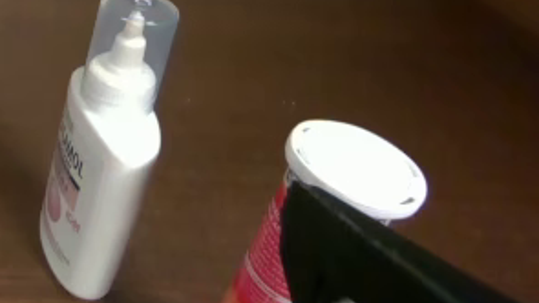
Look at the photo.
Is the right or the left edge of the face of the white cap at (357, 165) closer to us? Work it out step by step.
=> Normal (right, down, forward): (0.35, -0.72, -0.60)
Result: left
